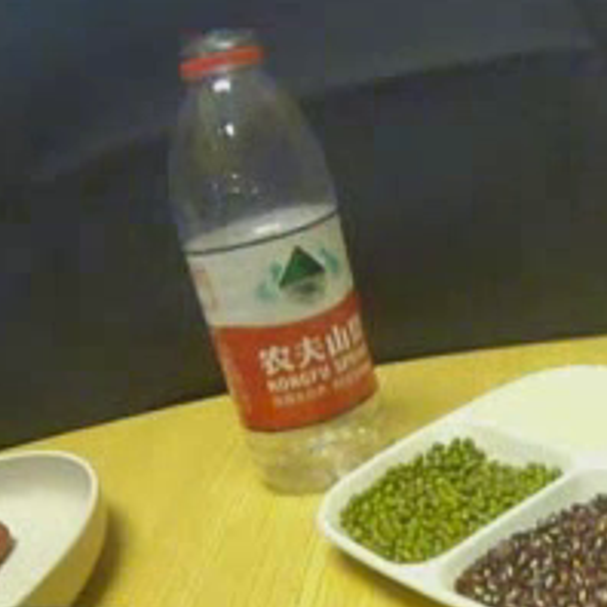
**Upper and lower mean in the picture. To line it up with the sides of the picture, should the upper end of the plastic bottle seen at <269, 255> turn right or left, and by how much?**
Turn it 12 deg right.

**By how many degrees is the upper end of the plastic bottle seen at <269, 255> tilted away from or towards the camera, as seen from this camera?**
5 deg towards.

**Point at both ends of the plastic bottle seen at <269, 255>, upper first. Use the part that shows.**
<226, 28> and <326, 487>

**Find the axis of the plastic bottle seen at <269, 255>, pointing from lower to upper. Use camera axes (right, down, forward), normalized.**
(-0.21, -0.97, -0.14)

